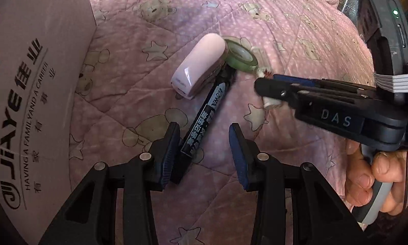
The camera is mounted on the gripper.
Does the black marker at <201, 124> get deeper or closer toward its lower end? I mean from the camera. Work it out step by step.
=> Ends: lower <170, 181>; upper <230, 66>
Axis, upper to lower (right, down, forward): (-0.43, 0.85, -0.30)
Result: closer
